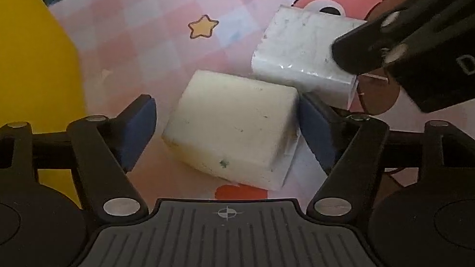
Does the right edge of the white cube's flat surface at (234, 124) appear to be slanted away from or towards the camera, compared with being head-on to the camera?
towards the camera
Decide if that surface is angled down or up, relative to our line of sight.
up
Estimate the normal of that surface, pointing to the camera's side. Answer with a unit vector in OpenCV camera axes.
[-0.21, -0.42, -0.88]
